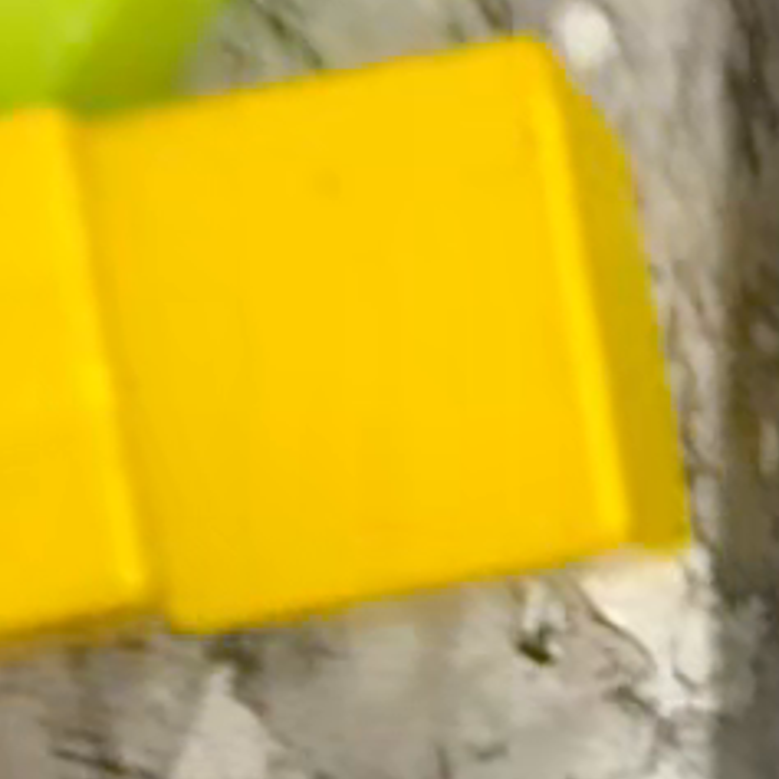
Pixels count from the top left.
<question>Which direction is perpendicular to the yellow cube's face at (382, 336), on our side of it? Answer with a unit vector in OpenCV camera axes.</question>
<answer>[-0.25, -0.04, -0.97]</answer>
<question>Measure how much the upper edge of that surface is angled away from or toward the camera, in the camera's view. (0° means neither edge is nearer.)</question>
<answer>Away by 3°</answer>
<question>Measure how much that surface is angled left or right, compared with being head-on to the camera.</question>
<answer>Left by 15°</answer>
